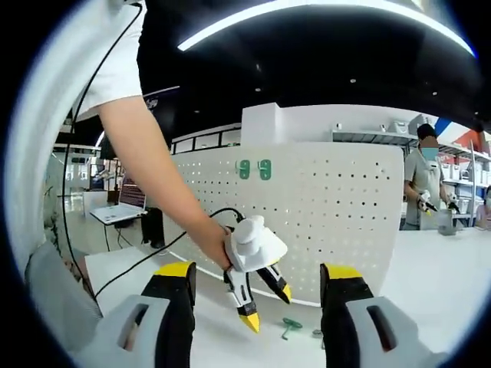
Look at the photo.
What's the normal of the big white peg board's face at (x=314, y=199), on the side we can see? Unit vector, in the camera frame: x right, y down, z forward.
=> x=-0.50, y=-0.01, z=-0.86
